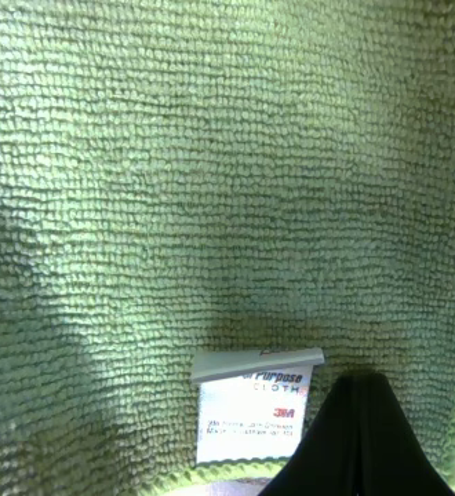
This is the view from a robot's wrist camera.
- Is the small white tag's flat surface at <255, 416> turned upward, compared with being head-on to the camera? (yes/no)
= No.
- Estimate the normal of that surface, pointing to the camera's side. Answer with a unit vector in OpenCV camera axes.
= x=-0.13, y=0.30, z=-0.95
